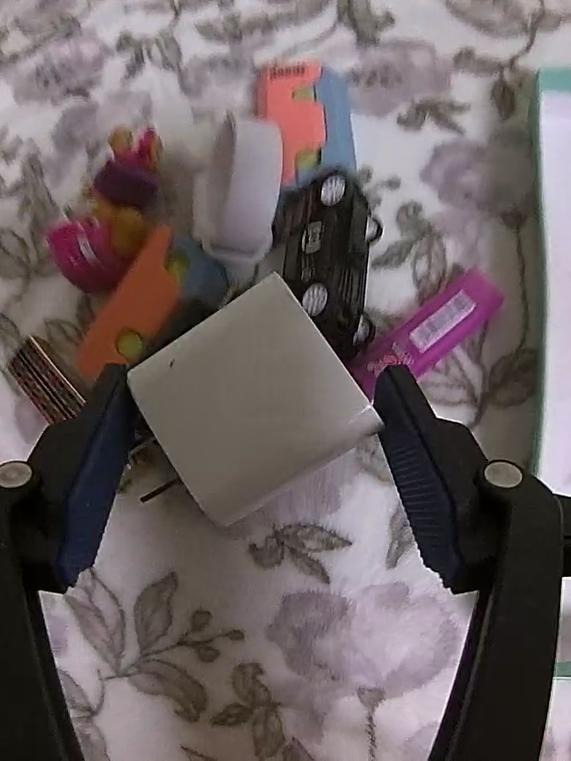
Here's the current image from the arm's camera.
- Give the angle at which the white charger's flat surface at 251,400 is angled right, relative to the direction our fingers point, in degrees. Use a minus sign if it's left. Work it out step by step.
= Normal (right, down, forward): x=-0.08, y=-0.08, z=-0.99
Fingers: x=-0.06, y=-0.50, z=0.86
Result: -10
